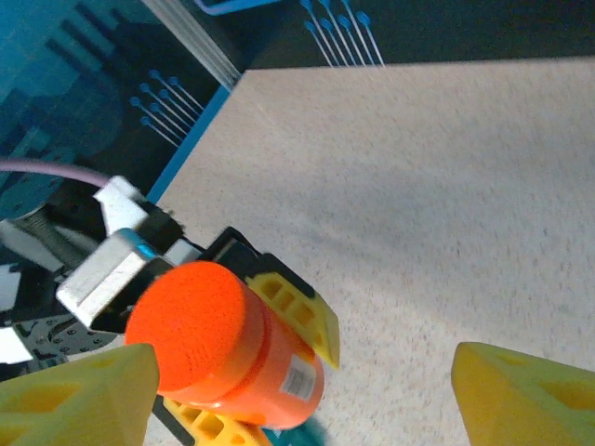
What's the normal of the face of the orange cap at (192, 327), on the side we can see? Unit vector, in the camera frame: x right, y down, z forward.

(-0.24, -0.57, -0.78)

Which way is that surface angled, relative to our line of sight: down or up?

Up.

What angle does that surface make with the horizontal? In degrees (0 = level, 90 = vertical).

18 degrees.

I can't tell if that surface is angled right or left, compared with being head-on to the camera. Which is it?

Left.

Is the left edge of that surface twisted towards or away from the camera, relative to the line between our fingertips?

Away from the camera.

